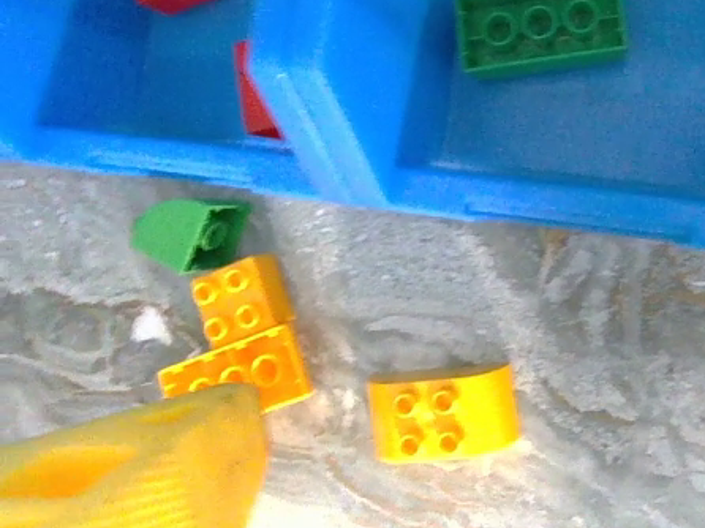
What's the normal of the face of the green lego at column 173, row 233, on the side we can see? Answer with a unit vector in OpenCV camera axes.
(-0.41, 0.10, -0.91)
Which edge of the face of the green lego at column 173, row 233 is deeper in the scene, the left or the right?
Left
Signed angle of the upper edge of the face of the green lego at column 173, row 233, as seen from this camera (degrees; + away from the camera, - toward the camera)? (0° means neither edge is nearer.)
-3
